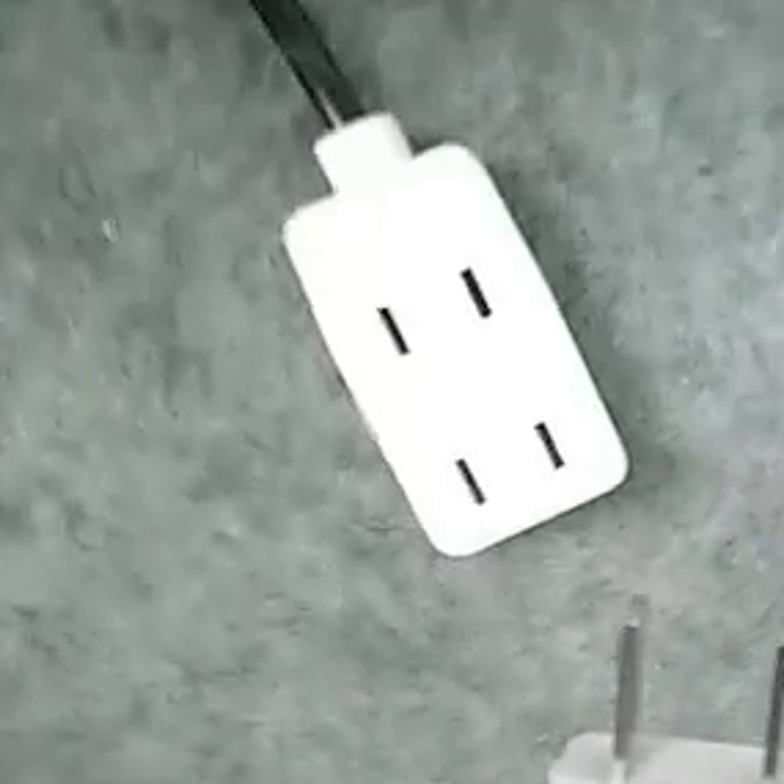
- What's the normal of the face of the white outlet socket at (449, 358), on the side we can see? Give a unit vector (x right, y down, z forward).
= [-0.10, 0.09, -0.99]
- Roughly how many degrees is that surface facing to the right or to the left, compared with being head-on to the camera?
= to the left by 3°
